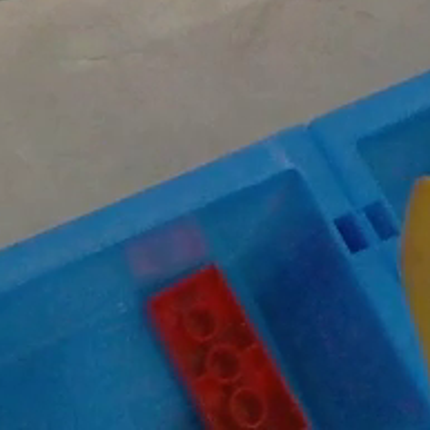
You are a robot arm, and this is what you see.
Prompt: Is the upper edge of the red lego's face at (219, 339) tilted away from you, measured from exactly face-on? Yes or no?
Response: yes

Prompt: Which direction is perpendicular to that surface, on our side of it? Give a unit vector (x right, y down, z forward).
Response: [-0.03, -0.29, -0.96]

